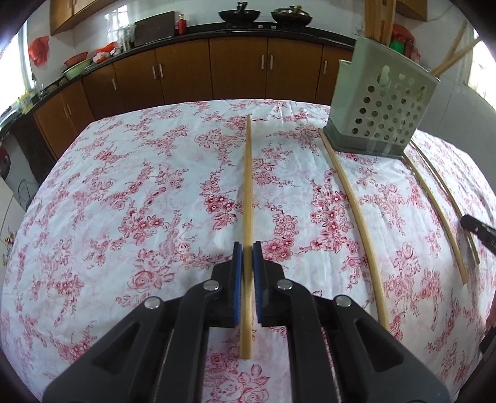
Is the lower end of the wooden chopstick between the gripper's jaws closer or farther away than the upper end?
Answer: Closer.
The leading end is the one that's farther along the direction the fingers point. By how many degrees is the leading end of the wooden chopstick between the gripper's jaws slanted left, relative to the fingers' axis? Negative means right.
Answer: -1
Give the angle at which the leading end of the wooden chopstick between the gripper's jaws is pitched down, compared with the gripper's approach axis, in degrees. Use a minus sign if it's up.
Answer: -36
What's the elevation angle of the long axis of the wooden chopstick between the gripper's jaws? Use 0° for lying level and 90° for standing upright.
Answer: 0 degrees.
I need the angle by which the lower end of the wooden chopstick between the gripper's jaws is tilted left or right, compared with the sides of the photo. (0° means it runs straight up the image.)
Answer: 0 degrees.
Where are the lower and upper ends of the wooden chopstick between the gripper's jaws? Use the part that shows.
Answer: x=246, y=359 and x=248, y=114
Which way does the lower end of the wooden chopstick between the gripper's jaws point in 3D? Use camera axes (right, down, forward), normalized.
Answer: [-0.01, 0.78, -0.63]
